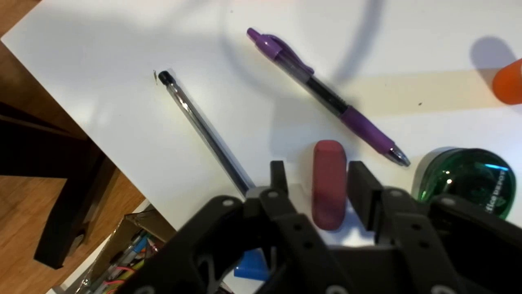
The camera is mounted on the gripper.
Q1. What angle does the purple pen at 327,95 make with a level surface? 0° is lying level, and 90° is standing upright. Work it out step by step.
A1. Ends: right 408,166; left 249,27
Axis, left to right (right, down, forward): x=0.73, y=0.68, z=-0.11
Up: x=-0.05, y=-0.10, z=-0.99
Result: 0 degrees

